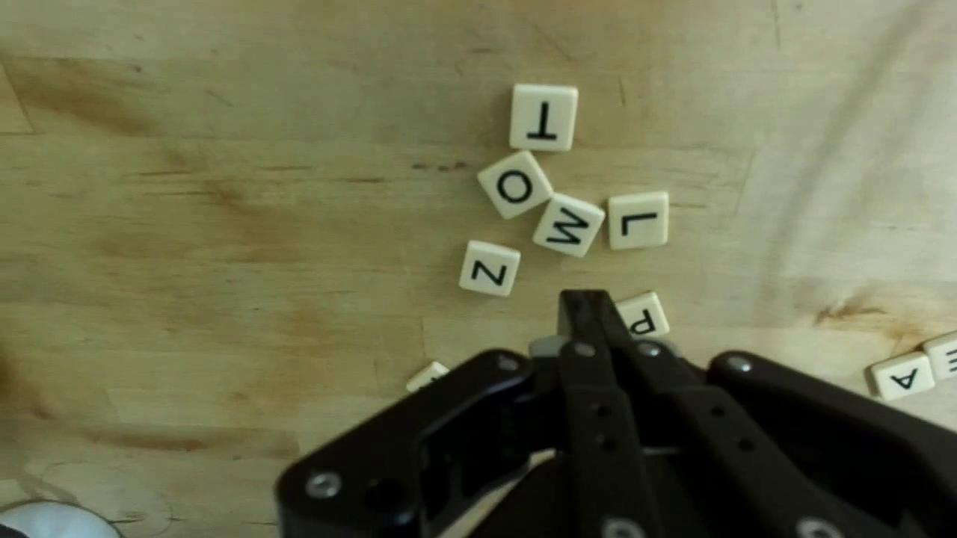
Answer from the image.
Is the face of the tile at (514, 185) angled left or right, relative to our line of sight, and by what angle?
0°.
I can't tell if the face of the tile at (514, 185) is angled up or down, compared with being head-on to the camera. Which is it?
Down.
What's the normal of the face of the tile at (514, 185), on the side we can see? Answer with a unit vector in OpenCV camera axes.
[-0.06, 0.56, -0.83]
